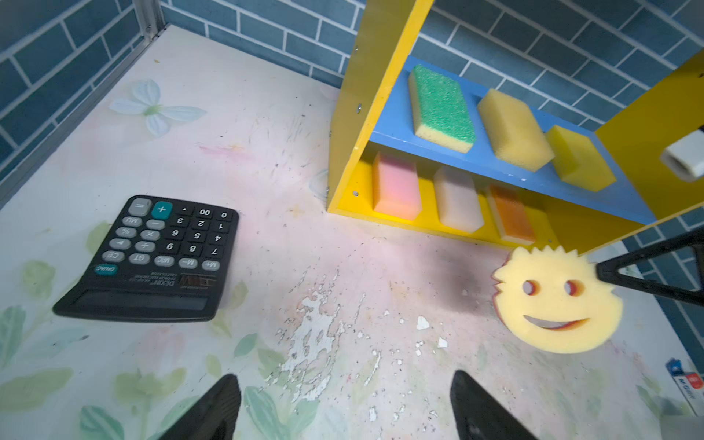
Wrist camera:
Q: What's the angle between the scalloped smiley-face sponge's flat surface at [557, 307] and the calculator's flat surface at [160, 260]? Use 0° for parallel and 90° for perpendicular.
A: 50 degrees
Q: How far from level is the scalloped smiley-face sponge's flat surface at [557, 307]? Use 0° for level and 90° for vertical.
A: 44 degrees
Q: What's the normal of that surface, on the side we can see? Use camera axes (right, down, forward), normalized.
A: [-0.27, -0.13, -0.96]
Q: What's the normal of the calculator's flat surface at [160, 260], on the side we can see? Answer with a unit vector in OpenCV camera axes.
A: [0.34, -0.65, -0.68]
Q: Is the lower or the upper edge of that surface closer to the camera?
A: the lower edge
